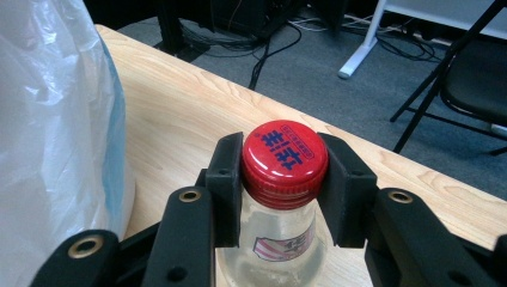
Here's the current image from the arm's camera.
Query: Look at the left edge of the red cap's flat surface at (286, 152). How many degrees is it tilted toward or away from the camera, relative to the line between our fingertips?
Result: 2 degrees toward
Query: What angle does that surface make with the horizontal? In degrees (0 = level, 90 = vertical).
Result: 5 degrees
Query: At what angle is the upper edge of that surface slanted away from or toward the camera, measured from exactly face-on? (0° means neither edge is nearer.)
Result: 43 degrees away
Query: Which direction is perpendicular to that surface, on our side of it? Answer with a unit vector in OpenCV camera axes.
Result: (0.04, -0.71, -0.71)
